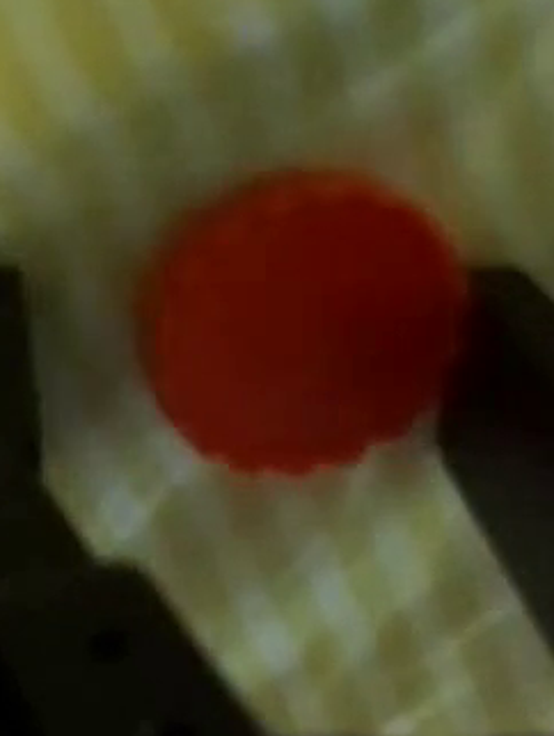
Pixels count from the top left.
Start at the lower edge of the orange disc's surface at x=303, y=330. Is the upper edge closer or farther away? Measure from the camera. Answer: closer
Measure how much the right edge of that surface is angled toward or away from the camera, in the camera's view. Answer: 13° away from the camera
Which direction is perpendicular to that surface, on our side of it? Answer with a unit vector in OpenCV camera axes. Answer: x=0.19, y=0.53, z=-0.83
